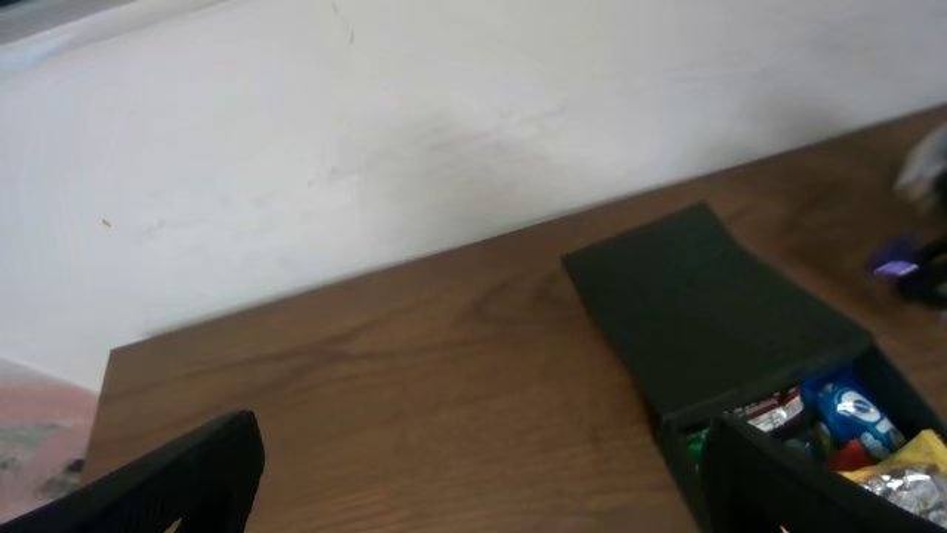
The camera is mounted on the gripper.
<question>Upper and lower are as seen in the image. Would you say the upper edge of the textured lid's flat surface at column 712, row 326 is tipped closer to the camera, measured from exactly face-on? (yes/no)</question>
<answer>no</answer>
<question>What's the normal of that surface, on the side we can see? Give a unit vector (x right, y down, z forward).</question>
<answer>[-0.24, -0.78, -0.58]</answer>
